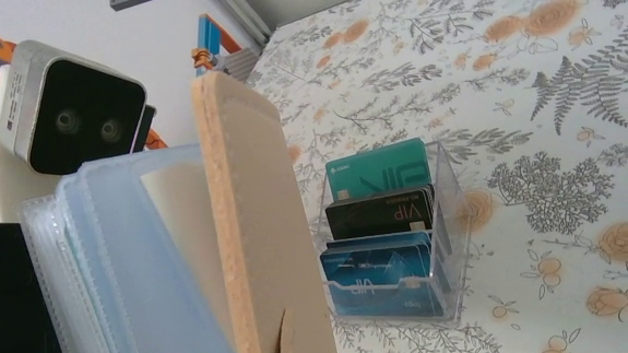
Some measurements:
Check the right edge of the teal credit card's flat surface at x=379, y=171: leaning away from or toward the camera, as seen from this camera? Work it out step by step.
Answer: Normal (right, down, forward): x=-0.60, y=0.11, z=-0.79
Result: Toward the camera.
